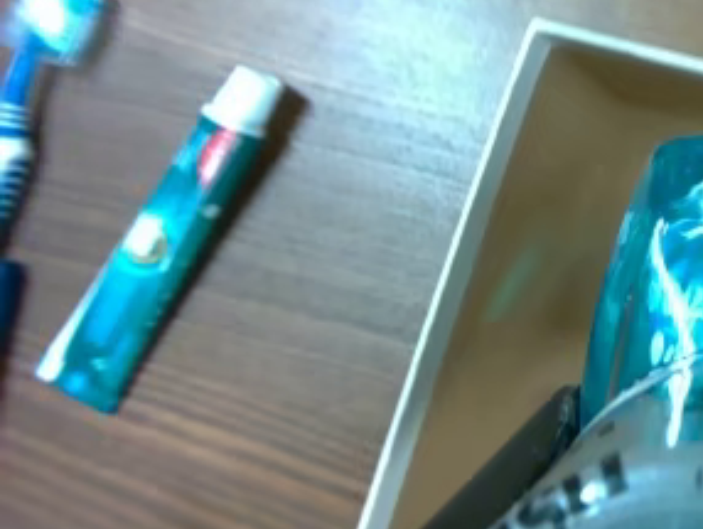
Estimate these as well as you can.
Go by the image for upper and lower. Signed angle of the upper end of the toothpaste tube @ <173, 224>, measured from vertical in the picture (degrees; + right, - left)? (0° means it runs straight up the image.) 31
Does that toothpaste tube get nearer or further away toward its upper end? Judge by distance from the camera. Nearer
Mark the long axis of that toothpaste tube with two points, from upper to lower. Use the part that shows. <263, 72> and <65, 401>
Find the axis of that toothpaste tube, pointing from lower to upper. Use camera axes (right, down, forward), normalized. x=0.43, y=-0.84, z=-0.34
